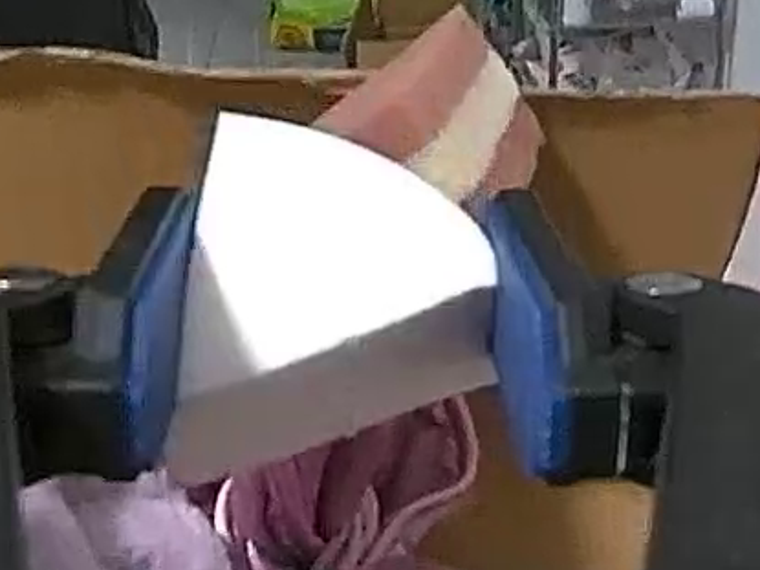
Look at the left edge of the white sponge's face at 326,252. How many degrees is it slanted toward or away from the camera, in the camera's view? 0 degrees
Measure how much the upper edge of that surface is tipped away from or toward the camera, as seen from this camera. 42 degrees away from the camera
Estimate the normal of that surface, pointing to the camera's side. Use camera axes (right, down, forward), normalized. x=0.02, y=-0.65, z=-0.76
